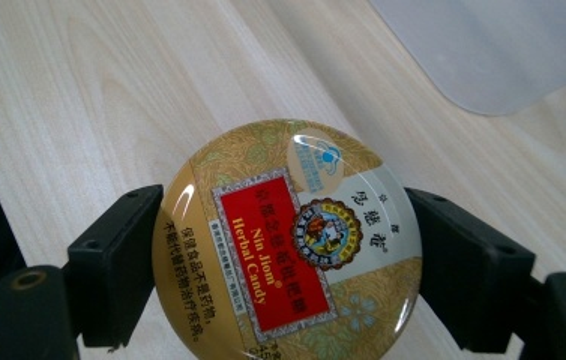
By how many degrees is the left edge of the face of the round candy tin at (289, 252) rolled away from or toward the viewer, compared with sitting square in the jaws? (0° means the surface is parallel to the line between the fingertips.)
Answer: 3° away
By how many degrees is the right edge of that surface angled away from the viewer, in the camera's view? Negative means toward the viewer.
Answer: 5
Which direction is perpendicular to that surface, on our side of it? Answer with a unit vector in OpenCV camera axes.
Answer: (0.06, -0.15, -0.99)
